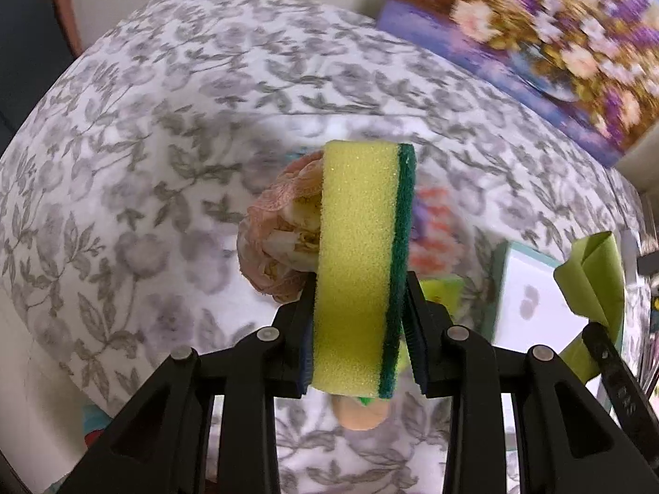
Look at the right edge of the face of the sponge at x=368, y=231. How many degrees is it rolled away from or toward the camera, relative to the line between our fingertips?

toward by 7°

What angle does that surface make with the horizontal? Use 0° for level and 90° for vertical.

28°

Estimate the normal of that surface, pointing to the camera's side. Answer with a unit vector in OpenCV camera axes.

[-0.20, 0.08, -0.98]

